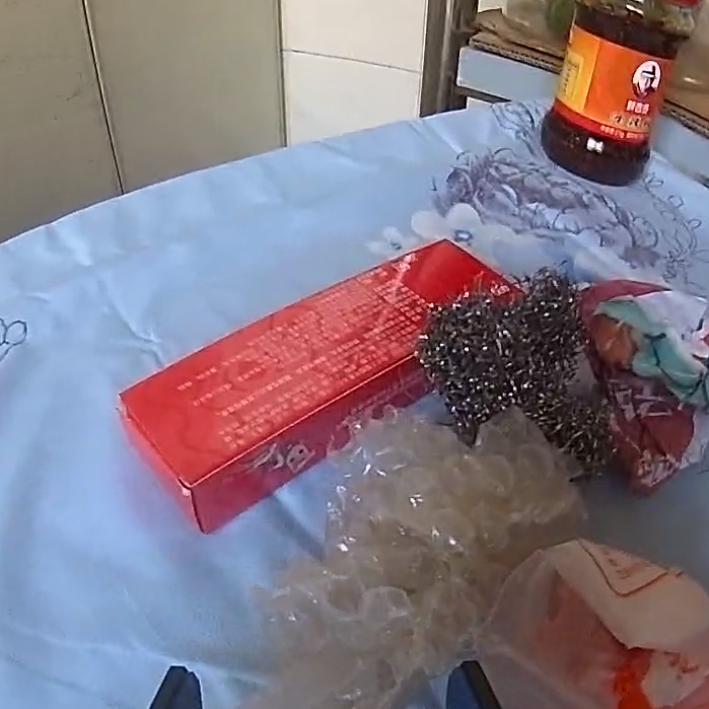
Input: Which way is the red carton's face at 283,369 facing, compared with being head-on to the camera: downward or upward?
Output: Up
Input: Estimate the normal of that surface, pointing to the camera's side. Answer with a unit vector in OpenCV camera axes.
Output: [0.09, -0.70, -0.71]
